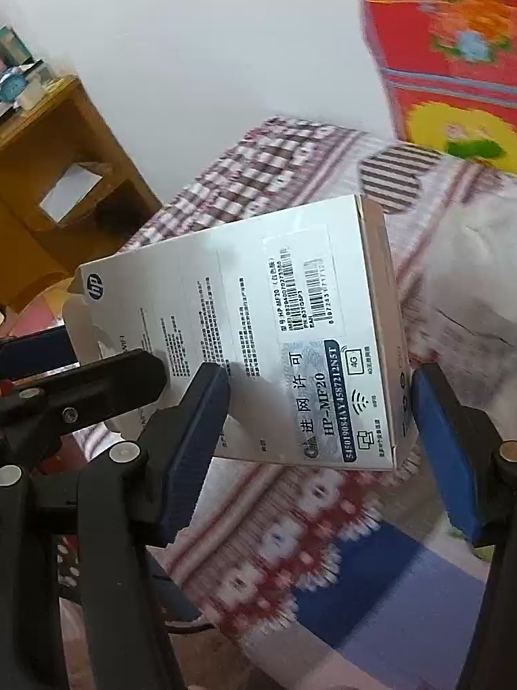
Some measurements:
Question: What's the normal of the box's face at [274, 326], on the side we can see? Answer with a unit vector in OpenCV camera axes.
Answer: x=-0.54, y=0.15, z=-0.83

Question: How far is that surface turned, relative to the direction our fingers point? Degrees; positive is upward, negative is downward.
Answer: 16

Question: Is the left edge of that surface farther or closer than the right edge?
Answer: Farther

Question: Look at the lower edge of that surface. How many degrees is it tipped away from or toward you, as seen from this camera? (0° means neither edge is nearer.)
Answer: 8° away from me

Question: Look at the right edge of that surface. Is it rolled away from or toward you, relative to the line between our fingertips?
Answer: Toward me

